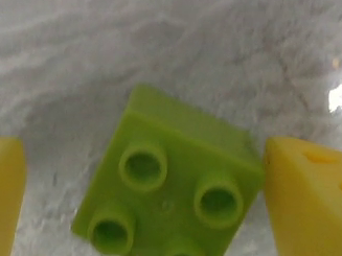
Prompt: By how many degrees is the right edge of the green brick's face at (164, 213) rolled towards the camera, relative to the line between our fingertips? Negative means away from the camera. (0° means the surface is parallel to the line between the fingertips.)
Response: 6

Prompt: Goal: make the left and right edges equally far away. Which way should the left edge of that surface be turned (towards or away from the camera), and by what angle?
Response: turn it 4° towards the camera

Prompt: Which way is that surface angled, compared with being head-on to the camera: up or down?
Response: down

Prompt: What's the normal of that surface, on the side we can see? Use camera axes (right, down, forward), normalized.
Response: [-0.04, 0.35, -0.94]

